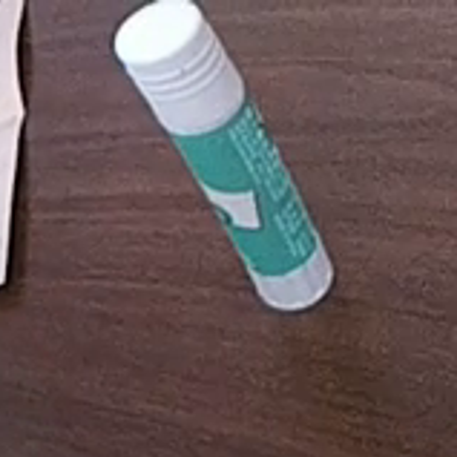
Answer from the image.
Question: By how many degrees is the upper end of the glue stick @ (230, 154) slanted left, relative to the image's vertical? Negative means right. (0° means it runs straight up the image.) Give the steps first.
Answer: Ends: upper (141, 8); lower (305, 307)
Result: 29

